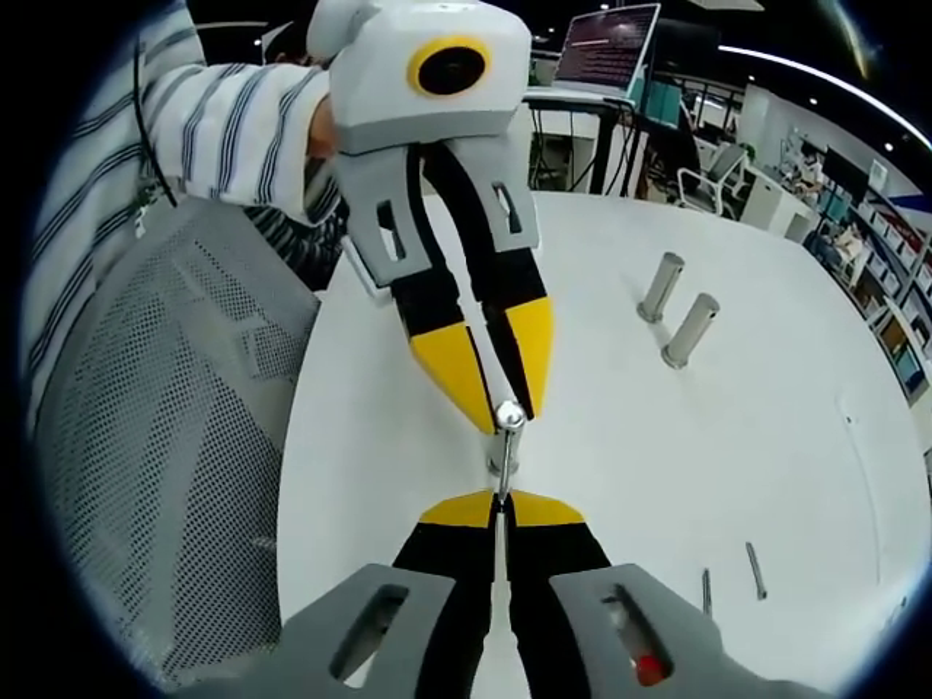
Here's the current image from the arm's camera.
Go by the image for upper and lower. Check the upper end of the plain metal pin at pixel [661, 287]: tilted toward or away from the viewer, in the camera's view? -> toward
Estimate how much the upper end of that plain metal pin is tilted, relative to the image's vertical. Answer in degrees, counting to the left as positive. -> -25
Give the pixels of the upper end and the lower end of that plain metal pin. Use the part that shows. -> [676, 254] and [645, 320]
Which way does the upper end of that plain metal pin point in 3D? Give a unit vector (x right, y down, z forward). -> x=-0.02, y=-0.65, z=-0.76
